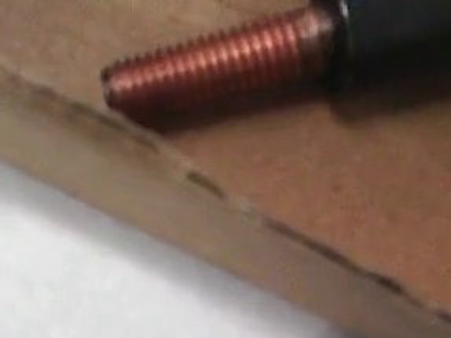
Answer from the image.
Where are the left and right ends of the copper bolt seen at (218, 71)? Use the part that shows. (106, 99) and (339, 40)
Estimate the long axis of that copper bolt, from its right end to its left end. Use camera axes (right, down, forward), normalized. [-0.98, 0.20, -0.07]
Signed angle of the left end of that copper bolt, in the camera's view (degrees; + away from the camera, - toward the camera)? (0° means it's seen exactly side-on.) -5
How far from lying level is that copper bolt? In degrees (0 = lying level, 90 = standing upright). 4 degrees
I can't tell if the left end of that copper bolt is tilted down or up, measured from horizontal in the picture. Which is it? Down
